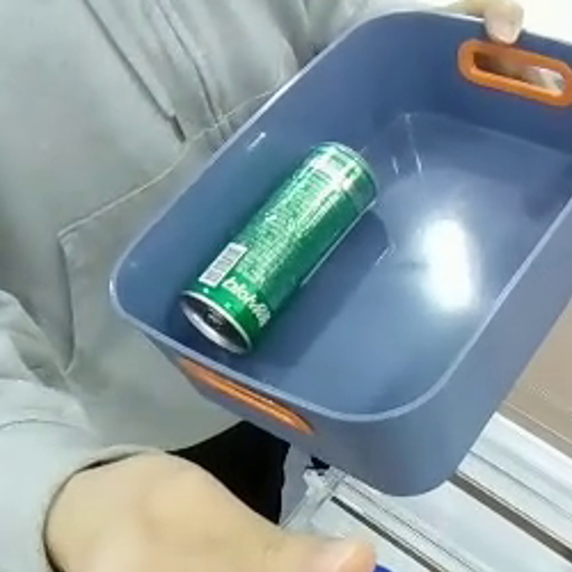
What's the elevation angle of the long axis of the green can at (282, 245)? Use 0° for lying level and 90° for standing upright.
0 degrees
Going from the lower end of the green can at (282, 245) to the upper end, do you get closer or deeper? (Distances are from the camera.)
deeper
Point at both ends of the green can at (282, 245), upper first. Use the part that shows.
(361, 157) and (205, 335)
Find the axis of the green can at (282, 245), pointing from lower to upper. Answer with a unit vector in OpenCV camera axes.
x=0.59, y=-0.71, z=0.37
